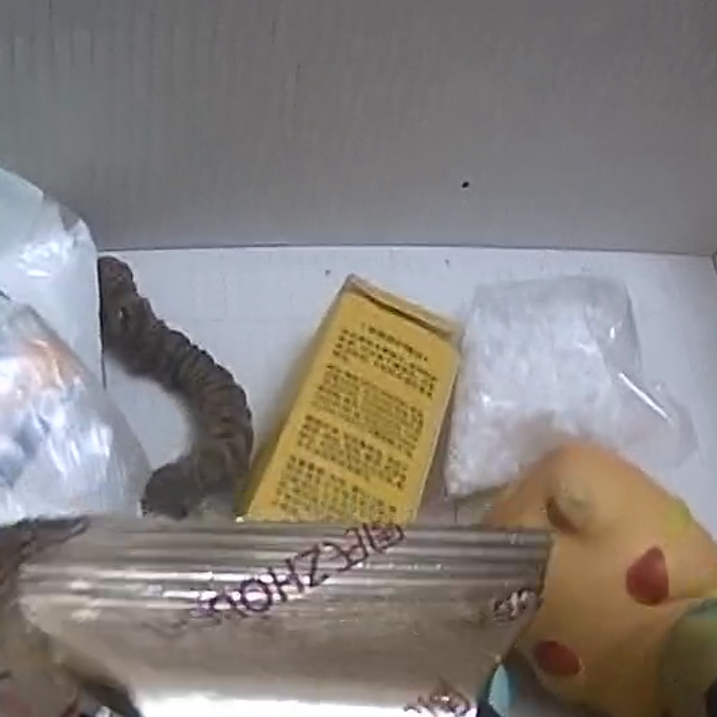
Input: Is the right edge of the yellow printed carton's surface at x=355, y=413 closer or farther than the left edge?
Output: Farther.
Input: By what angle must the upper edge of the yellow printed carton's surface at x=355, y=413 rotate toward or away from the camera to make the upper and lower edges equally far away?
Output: Turn it 34° toward the camera.
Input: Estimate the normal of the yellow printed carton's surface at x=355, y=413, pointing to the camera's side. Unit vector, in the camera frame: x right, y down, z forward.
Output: (0.39, -0.56, -0.73)
